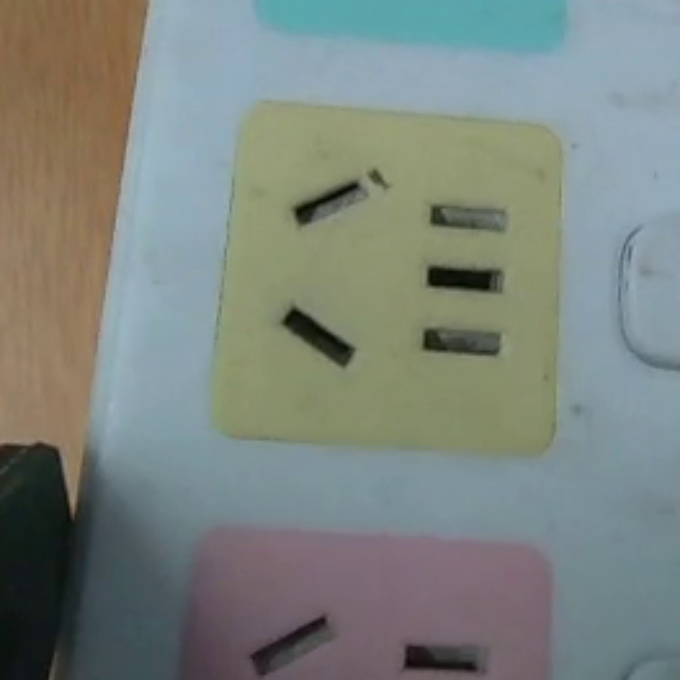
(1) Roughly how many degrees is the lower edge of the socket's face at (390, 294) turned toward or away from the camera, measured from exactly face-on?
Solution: 7° toward the camera
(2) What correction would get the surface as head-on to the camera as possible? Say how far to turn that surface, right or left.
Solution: turn it 4° left
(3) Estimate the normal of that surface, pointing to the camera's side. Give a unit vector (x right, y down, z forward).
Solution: [0.02, -0.08, -1.00]
